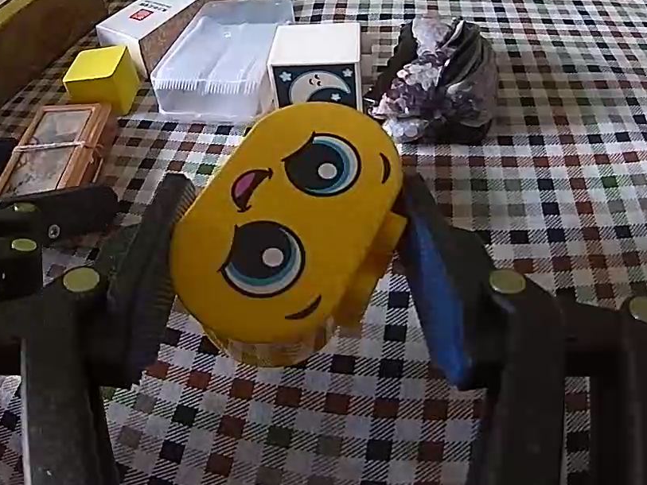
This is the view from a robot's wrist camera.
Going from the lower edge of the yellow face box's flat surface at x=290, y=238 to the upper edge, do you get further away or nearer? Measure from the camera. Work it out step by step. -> Normal (right, down, forward): (0.03, -0.38, -0.92)
Result: further away
